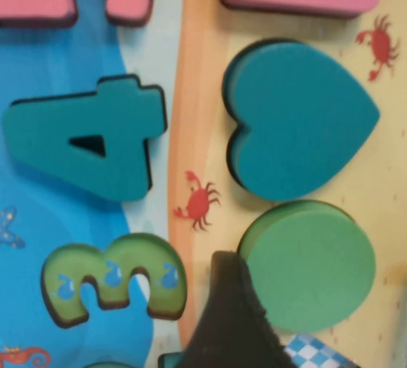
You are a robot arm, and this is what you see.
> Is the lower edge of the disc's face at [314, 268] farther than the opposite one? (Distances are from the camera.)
Yep
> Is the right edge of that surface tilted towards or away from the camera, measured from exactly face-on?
Away
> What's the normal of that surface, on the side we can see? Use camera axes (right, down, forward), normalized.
[0.08, 0.25, -0.96]
